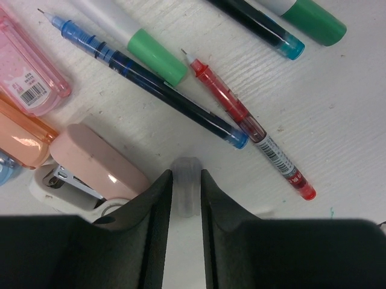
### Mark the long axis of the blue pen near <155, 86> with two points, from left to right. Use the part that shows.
<38, 11> and <246, 144>

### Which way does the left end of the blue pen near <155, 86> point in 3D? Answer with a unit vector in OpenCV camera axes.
[-0.83, -0.50, -0.22]

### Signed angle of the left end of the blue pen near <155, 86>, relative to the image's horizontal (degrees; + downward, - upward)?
-33

